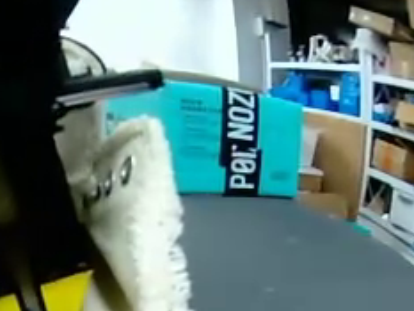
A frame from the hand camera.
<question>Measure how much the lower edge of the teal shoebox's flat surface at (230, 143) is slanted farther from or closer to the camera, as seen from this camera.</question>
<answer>7° farther</answer>
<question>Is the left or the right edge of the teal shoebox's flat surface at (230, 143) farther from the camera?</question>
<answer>Right</answer>
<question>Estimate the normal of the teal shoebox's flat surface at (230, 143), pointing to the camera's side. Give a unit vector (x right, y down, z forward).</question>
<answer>[0.48, 0.13, -0.86]</answer>
